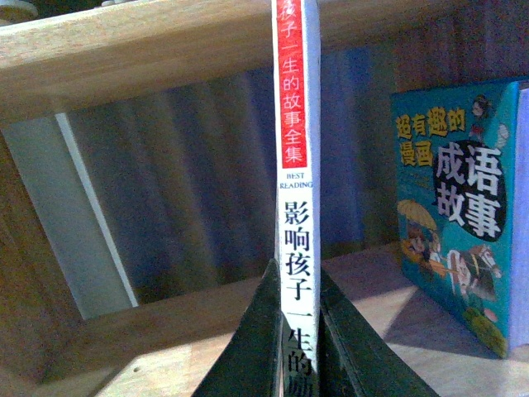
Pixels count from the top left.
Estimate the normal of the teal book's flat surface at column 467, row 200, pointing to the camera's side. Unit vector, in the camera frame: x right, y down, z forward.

[-0.96, 0.24, -0.11]

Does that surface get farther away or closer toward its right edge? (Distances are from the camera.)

Closer.

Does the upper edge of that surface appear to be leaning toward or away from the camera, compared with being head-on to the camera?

Toward.

